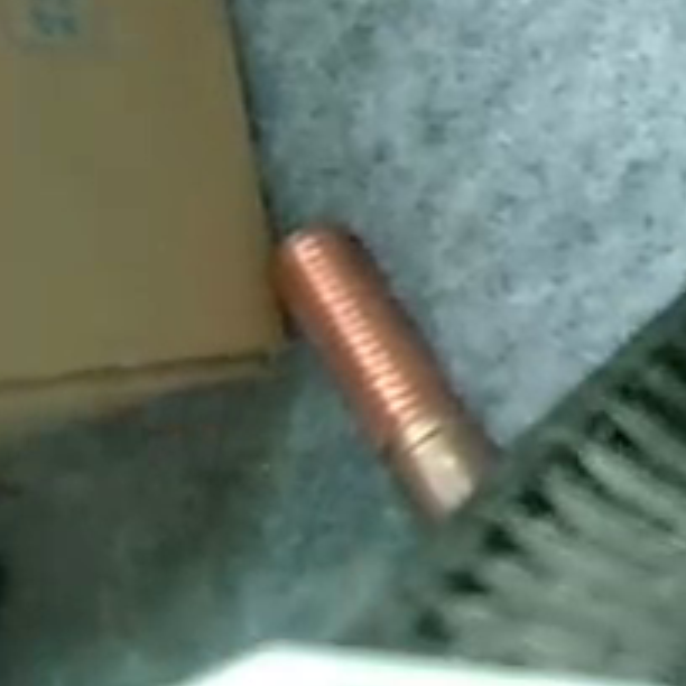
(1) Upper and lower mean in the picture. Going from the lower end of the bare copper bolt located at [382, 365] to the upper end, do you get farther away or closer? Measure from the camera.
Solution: Farther away.
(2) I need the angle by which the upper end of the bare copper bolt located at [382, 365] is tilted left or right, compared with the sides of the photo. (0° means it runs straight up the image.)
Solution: 32° left.
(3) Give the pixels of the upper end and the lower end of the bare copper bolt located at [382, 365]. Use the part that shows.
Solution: [297, 231] and [466, 499]
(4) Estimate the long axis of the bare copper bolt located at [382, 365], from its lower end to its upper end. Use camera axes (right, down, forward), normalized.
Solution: (-0.48, -0.79, 0.38)
